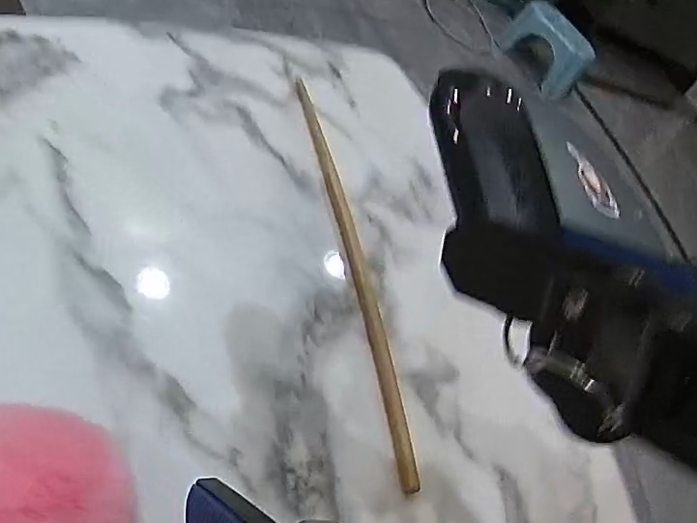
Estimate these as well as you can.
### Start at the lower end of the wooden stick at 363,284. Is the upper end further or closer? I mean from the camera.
further

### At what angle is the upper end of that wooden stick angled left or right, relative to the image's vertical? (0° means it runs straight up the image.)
15 degrees left

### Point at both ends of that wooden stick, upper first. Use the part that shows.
295,77 and 410,495

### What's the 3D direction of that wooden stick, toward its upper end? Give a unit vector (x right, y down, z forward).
[-0.23, -0.82, 0.53]

